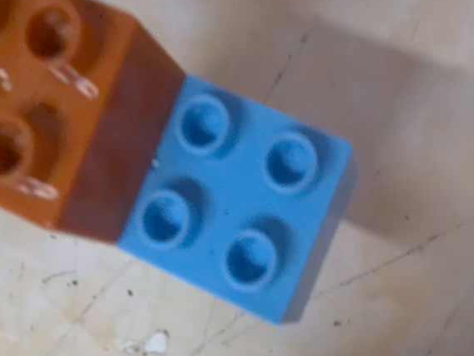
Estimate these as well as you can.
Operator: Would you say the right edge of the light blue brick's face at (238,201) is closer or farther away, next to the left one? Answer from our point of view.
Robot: closer
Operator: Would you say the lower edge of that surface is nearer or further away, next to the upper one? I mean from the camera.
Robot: nearer
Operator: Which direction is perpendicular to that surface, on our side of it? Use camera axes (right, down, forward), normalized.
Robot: [-0.21, -0.24, -0.95]
